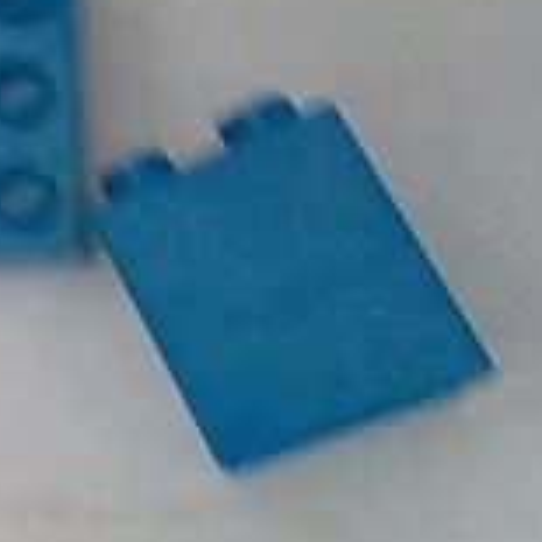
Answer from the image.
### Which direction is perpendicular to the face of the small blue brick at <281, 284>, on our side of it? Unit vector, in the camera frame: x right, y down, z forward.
(0.01, -0.14, -0.99)

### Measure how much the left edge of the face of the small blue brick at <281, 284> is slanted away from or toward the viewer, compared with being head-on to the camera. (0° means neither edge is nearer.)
1 degree toward.

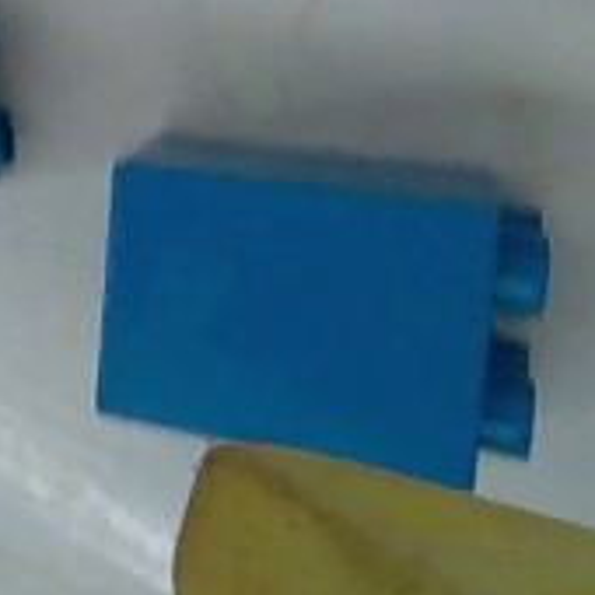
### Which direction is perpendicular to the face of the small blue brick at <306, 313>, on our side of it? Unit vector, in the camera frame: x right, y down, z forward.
(-0.10, 0.21, -0.97)

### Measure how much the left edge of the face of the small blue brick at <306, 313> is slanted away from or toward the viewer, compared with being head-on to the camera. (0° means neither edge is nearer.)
5 degrees away.

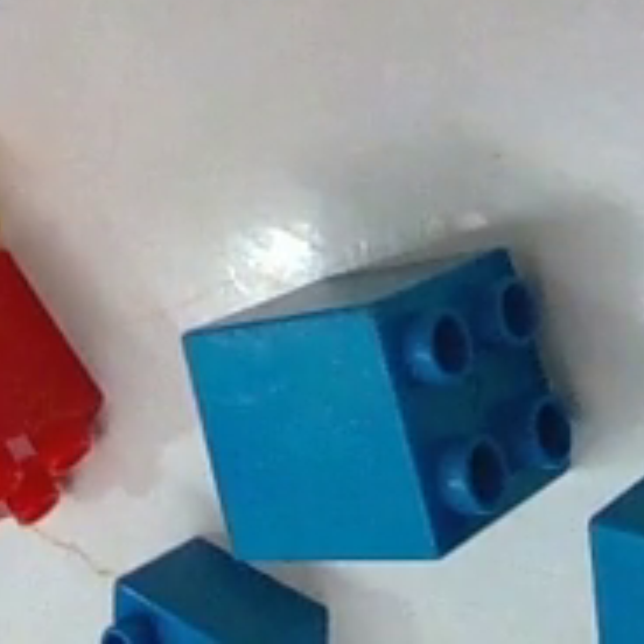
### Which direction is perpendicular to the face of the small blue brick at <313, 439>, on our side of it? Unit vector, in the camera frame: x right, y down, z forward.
(-0.65, 0.27, -0.71)

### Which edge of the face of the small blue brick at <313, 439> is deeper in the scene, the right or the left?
Left.

